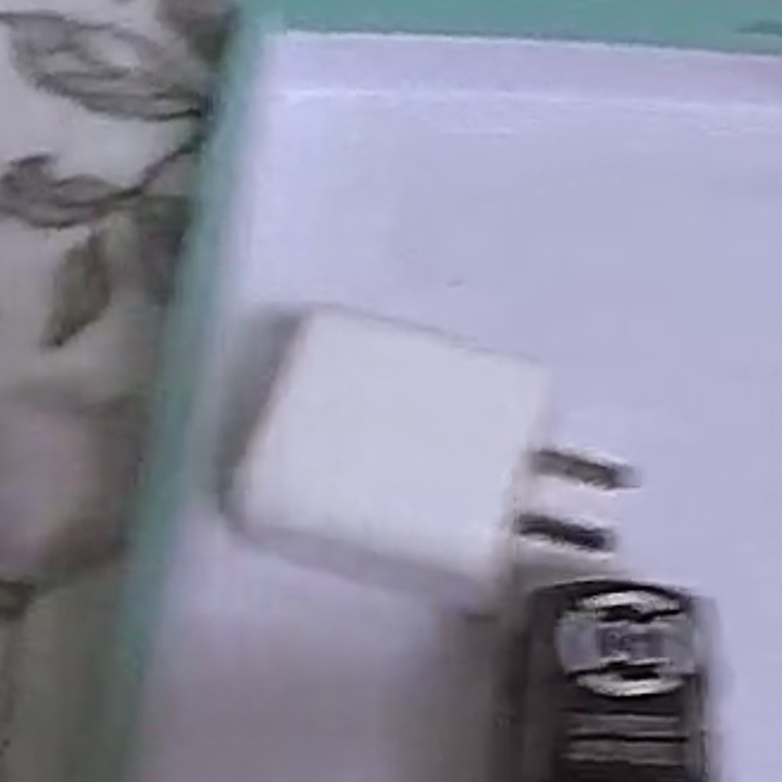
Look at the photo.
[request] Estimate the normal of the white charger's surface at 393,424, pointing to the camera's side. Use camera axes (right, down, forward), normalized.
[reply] x=-0.03, y=-0.52, z=-0.86
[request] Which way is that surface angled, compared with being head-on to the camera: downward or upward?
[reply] upward
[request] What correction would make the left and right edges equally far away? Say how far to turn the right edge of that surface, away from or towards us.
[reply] turn it away from us by 2 deg
